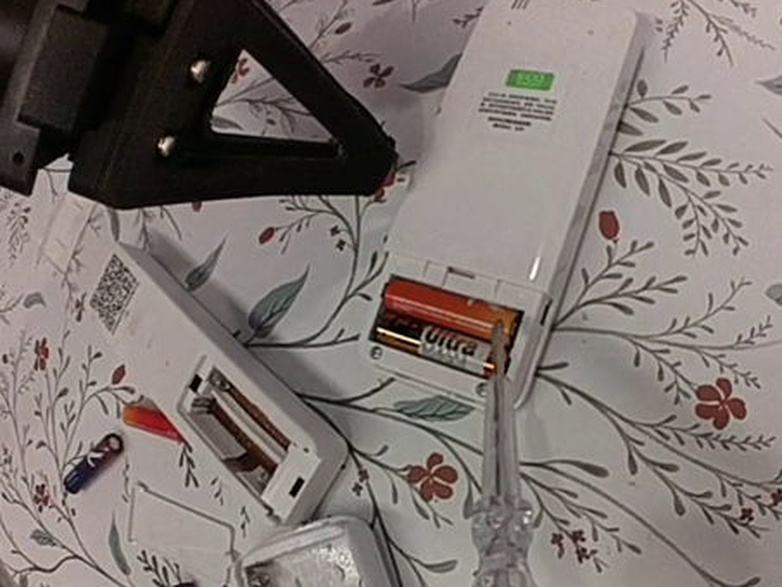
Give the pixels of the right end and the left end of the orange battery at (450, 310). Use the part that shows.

(517, 328) and (383, 293)

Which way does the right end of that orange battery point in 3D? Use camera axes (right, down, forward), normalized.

(0.84, 0.21, -0.50)

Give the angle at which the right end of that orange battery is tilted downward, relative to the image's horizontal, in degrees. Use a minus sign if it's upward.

15

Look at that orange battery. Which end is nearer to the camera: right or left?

right

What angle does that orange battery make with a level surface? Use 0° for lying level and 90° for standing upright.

1 deg

